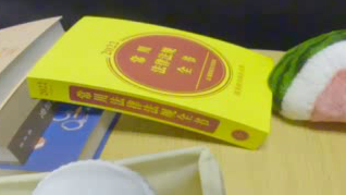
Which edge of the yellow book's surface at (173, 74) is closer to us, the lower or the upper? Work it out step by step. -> Normal (right, down, forward): (0.17, -0.69, -0.71)
Result: lower
